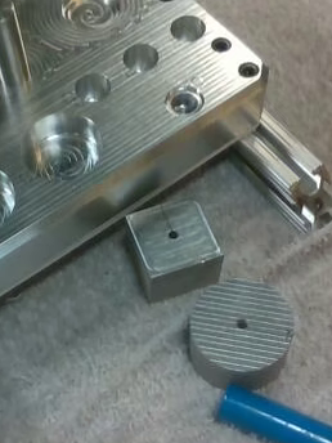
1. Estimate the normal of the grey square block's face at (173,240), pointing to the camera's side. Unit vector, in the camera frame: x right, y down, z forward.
[0.00, -0.54, -0.84]
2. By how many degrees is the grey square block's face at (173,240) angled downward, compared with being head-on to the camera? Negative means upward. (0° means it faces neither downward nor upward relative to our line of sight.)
-32
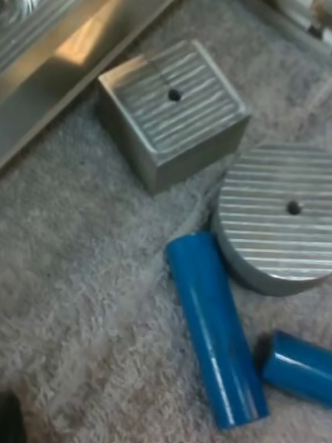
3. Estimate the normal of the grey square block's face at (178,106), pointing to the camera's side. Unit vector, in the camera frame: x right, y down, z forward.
[0.03, -0.34, -0.94]
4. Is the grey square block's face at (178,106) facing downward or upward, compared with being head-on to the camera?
up
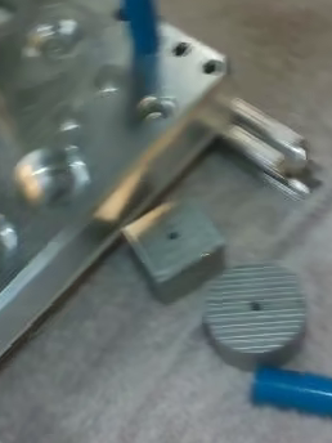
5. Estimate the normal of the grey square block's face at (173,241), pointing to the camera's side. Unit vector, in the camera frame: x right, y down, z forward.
[-0.19, -0.48, -0.86]
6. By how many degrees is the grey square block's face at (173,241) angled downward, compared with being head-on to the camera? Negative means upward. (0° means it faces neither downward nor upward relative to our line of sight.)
-28
